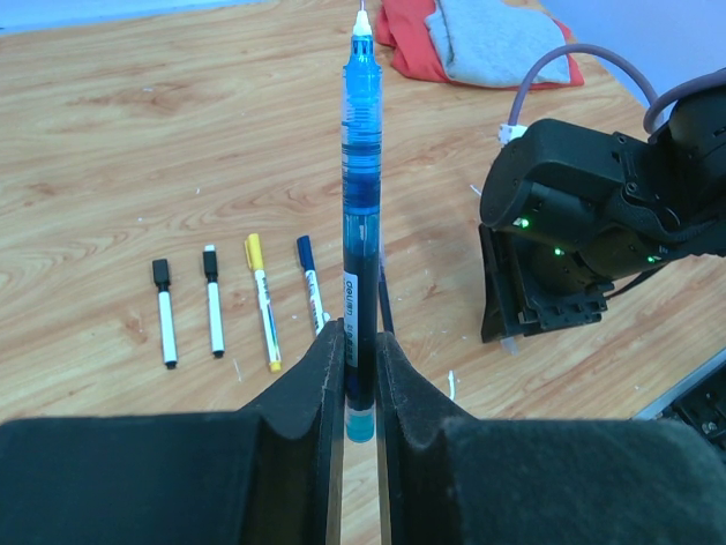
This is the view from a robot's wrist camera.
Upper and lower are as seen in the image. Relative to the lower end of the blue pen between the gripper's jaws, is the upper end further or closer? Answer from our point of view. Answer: closer
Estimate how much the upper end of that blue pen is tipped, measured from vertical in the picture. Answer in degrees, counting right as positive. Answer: 0
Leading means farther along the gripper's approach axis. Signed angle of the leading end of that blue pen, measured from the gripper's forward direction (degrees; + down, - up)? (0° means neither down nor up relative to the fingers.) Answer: -61
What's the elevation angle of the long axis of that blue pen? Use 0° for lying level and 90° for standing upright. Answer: 49 degrees
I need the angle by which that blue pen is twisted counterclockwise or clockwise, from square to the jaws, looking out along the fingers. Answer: counterclockwise by 1 degree
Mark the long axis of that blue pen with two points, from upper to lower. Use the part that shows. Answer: (x=363, y=2) and (x=360, y=441)
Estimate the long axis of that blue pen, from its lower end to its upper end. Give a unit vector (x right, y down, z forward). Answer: (0.01, -0.94, -0.35)
